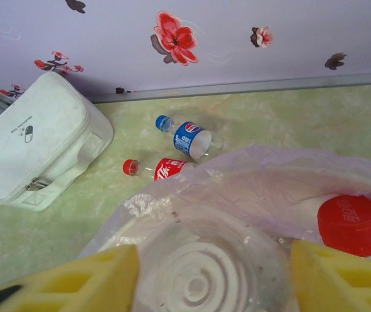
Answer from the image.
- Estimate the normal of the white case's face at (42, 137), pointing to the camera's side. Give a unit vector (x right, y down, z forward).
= (-0.36, -0.37, -0.86)
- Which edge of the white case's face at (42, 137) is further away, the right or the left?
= Left.
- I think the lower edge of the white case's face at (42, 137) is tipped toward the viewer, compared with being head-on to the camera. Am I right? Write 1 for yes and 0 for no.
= 1
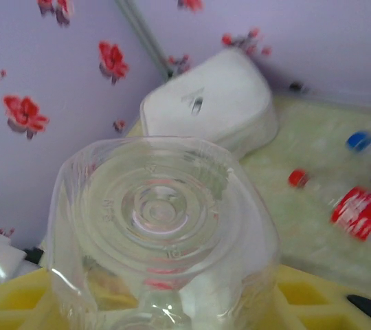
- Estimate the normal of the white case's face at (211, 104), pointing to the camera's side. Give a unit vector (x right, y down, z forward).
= (-0.41, -0.49, -0.76)
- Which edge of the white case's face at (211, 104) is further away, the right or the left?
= Left.
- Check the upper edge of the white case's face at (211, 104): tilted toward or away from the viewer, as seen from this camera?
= Away.
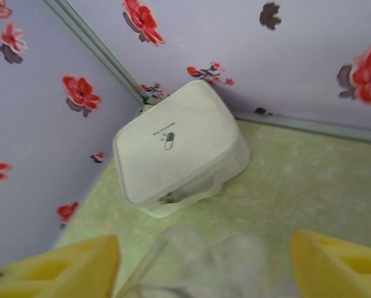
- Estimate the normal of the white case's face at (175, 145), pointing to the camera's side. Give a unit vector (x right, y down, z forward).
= (-0.46, -0.48, -0.75)
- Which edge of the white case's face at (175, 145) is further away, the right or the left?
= Left.
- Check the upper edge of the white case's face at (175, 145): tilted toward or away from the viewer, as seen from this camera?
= Away.
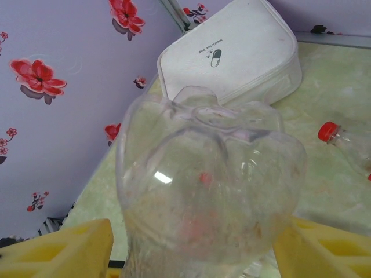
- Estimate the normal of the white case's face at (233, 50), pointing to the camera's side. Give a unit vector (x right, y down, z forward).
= (-0.52, -0.36, -0.77)
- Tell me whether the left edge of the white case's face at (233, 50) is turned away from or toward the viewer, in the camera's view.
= Away.
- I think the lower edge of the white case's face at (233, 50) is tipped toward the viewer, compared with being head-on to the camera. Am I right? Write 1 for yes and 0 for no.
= 1
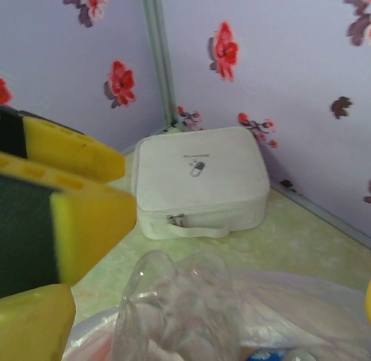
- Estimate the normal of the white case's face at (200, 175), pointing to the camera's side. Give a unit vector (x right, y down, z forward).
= (-0.11, -0.68, -0.72)
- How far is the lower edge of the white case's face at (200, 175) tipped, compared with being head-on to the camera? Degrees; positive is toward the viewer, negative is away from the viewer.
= 44
